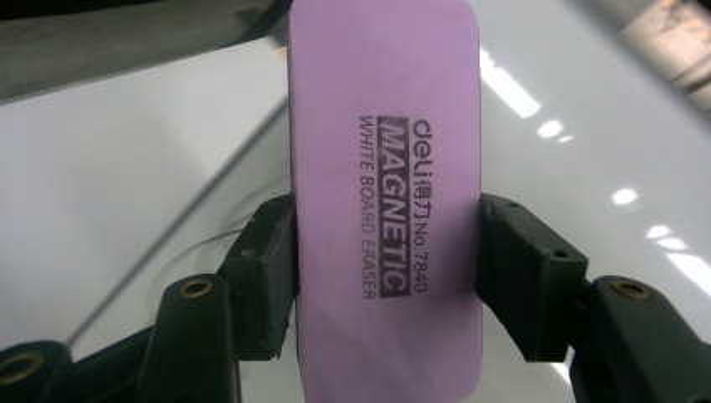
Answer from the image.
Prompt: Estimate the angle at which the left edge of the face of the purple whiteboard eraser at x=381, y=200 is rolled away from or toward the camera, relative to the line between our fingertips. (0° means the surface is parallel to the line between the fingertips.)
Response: Toward the camera by 7 degrees

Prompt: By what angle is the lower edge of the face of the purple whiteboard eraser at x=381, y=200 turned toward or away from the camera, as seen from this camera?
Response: Away from the camera by 3 degrees

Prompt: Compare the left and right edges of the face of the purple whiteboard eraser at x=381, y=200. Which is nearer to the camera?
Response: The left edge

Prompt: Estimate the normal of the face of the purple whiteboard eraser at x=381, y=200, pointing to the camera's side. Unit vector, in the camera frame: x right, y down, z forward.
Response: (0.14, 0.06, -0.99)

